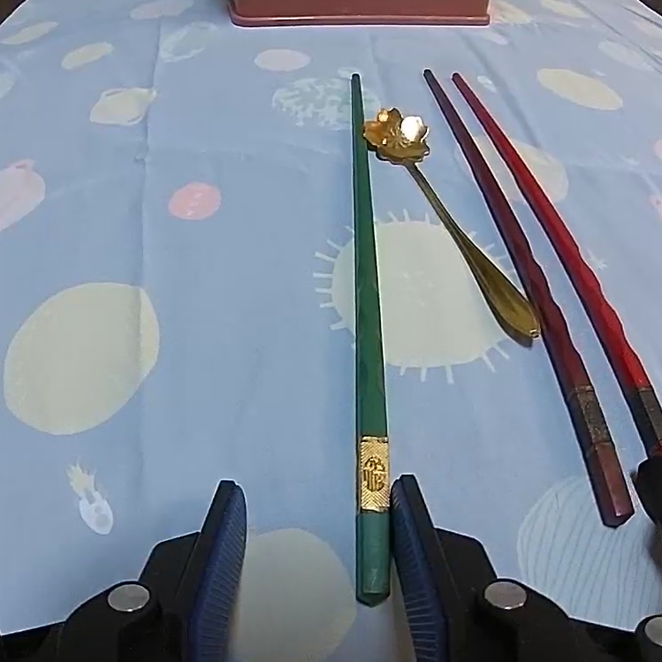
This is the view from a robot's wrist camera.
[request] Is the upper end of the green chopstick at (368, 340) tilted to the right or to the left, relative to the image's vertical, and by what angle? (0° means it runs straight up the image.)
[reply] Left by 2 deg
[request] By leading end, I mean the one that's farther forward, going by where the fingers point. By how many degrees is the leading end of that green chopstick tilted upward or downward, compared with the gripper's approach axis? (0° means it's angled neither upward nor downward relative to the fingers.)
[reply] Up by 39 deg
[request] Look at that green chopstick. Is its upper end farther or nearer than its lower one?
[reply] Farther
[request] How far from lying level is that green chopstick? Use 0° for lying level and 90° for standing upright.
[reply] 0 deg
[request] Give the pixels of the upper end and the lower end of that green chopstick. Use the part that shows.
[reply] (353, 74) and (374, 606)
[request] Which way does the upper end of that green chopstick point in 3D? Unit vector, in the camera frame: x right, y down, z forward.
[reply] [0.01, -0.78, 0.62]
